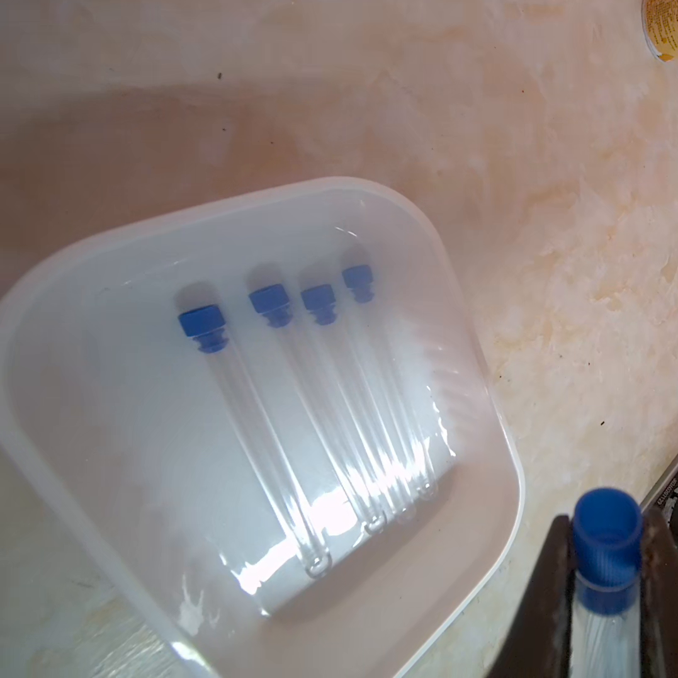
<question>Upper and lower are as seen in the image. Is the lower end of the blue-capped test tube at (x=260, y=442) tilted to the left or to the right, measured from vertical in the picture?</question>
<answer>to the right</answer>
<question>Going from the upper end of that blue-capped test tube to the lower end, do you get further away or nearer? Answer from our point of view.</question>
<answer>further away</answer>
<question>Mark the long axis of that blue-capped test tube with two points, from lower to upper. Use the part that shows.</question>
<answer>(x=321, y=575) and (x=199, y=307)</answer>
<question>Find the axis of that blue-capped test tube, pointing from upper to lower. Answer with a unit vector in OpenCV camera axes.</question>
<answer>x=0.33, y=0.91, z=0.24</answer>
